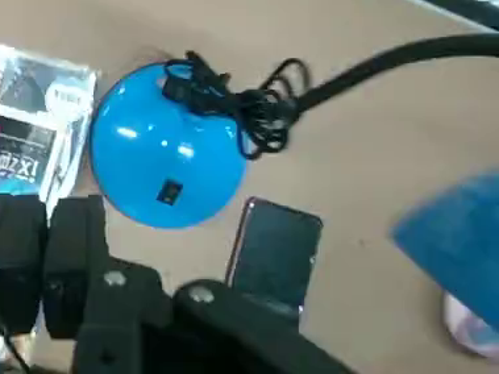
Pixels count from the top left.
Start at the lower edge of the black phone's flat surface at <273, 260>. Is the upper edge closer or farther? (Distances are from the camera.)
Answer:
closer
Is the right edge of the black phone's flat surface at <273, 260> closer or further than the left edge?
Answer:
further
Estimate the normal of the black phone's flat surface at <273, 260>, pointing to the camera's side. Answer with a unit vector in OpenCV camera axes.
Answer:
[0.47, 0.14, -0.87]
